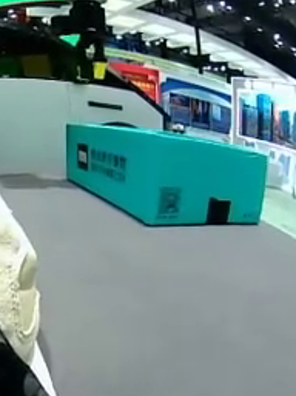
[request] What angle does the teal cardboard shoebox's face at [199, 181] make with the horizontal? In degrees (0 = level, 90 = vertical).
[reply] 89 deg.
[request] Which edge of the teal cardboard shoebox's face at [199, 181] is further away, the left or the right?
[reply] Right.
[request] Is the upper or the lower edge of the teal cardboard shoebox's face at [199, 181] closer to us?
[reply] Upper.
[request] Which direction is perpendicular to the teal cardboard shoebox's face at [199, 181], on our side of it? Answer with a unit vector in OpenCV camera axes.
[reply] x=0.56, y=0.22, z=-0.80
